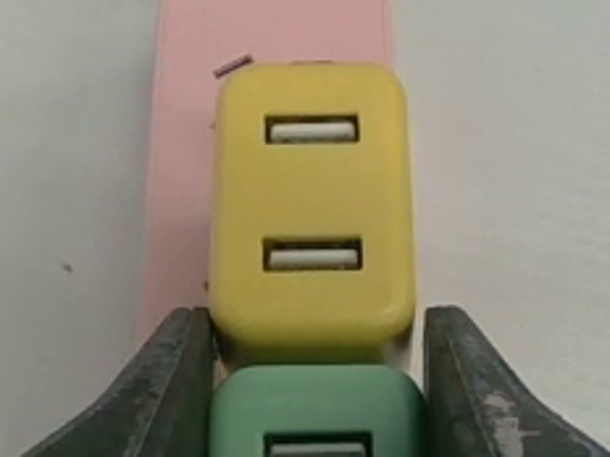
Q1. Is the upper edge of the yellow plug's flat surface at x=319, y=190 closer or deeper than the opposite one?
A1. deeper

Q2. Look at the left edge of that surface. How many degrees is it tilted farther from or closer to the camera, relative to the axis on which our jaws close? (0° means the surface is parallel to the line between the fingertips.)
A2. 1 deg farther

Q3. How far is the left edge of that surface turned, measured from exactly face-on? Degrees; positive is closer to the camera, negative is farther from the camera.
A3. -2

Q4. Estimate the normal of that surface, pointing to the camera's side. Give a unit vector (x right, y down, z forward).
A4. (-0.04, -0.44, -0.90)

